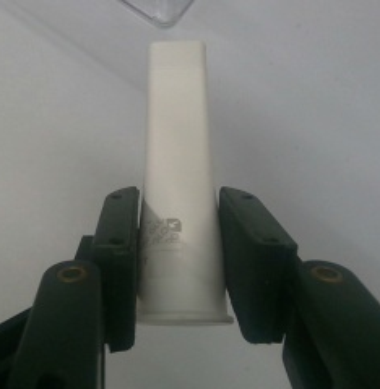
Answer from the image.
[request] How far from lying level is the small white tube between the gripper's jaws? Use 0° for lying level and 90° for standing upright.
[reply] 17 degrees
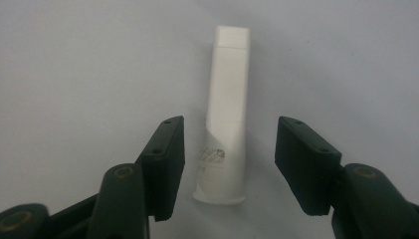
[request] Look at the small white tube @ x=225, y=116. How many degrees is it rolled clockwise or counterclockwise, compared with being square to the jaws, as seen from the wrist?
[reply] clockwise by 5 degrees
